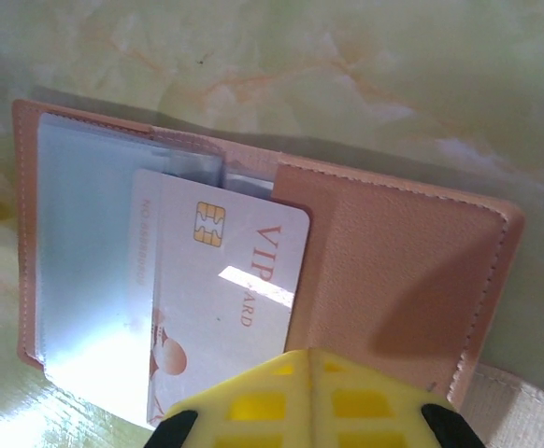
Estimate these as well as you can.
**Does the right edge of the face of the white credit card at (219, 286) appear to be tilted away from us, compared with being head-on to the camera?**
no

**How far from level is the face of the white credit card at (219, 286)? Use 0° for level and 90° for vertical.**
3°

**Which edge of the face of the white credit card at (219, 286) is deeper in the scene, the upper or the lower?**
the lower edge

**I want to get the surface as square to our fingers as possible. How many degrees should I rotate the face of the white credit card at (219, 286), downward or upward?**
turn it 15° downward

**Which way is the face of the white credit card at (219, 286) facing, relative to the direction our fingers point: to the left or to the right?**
to the left

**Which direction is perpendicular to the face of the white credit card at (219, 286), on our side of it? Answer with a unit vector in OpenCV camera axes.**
(-0.36, 0.17, -0.92)

